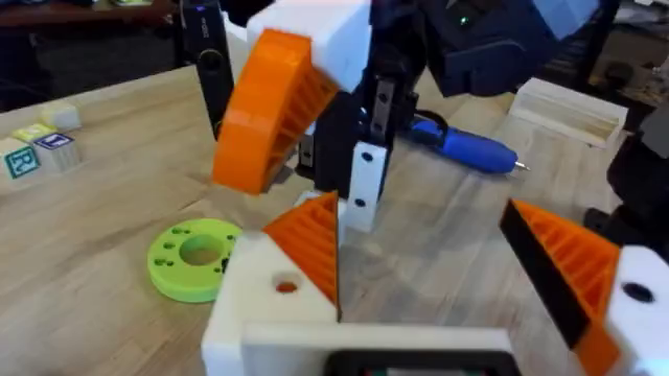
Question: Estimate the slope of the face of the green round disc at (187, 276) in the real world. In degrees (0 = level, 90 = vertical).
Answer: 2°.

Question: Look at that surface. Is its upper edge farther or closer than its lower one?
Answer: Farther.

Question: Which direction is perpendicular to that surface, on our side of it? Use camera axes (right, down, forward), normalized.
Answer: (0.11, -0.80, -0.59)

